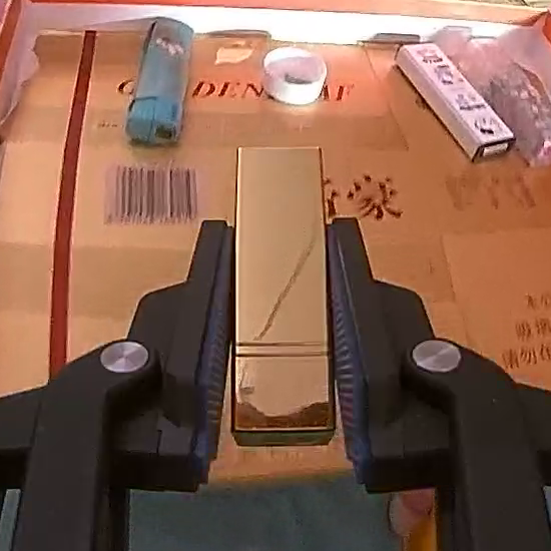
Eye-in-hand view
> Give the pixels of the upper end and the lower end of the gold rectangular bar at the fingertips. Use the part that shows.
(x=273, y=146) and (x=288, y=444)
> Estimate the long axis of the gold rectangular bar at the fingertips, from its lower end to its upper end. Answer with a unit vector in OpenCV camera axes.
(-0.04, -0.92, 0.39)
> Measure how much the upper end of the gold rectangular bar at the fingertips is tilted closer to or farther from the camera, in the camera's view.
22 degrees farther
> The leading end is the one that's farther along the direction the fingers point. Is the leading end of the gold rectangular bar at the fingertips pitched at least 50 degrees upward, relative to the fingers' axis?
No
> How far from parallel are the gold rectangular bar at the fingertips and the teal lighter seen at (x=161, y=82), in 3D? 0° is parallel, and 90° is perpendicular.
11 degrees
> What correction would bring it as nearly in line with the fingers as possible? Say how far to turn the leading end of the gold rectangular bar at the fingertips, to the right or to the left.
Turn it 3 degrees right
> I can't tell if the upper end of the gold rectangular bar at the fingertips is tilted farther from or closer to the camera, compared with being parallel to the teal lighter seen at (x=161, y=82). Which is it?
Closer
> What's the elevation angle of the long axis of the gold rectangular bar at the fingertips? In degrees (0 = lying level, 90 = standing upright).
7 degrees
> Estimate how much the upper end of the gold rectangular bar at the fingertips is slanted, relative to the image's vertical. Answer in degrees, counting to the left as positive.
3
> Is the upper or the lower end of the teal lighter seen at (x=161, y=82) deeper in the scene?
Upper
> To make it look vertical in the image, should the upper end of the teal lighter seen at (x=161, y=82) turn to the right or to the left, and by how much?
Turn it 10 degrees left
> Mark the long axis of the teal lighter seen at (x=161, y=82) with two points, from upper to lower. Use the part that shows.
(x=172, y=18) and (x=150, y=145)
